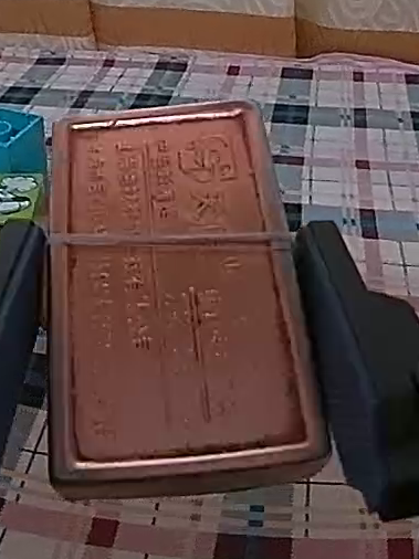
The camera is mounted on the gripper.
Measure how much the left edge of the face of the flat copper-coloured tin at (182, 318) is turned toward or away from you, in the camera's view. 2° away
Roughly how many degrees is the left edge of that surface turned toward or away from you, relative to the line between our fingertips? 3° away
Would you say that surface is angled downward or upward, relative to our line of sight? up
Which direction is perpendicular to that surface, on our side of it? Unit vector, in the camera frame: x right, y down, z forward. x=0.00, y=-0.43, z=-0.90
